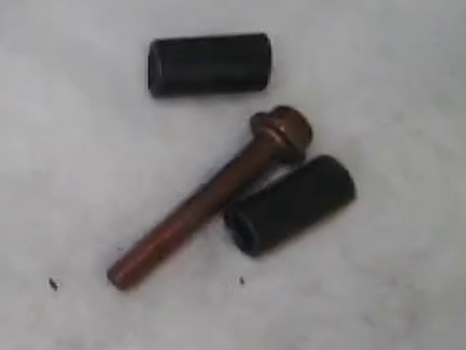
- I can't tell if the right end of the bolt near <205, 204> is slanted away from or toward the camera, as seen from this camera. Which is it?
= away
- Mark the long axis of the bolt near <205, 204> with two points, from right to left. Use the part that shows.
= <304, 117> and <113, 284>
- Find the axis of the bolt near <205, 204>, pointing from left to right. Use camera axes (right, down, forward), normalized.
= [0.69, -0.62, 0.39]
